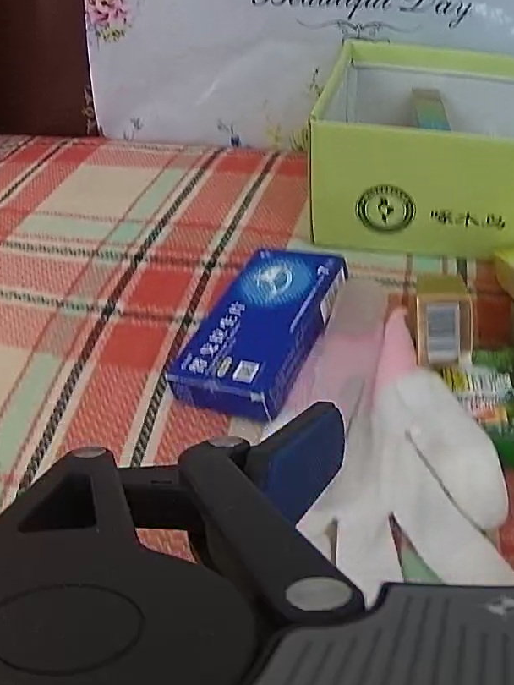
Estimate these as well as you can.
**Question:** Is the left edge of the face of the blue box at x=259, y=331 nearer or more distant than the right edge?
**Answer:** More distant

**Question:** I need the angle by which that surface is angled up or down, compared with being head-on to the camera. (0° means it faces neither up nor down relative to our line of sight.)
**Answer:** Up by 49 degrees

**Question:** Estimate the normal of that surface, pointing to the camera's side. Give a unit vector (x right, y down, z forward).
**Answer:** (-0.21, -0.72, -0.66)

